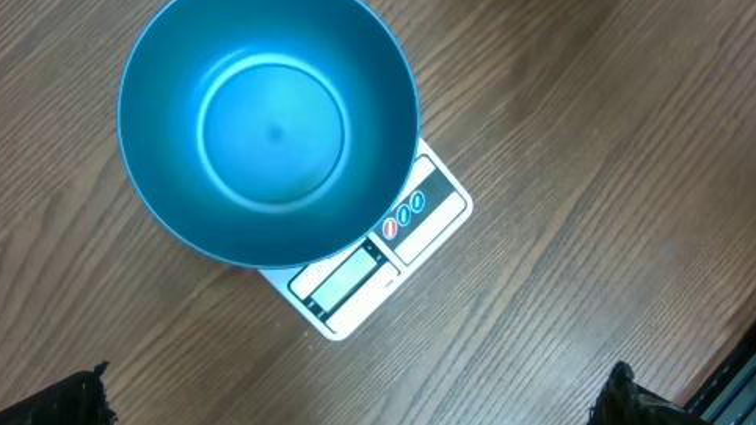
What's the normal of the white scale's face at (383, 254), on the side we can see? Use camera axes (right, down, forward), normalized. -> [0.24, 0.09, -0.97]
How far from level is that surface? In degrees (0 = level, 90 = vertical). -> 6 degrees
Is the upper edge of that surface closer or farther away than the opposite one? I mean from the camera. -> Closer
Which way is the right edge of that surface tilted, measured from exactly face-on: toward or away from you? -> Away from me
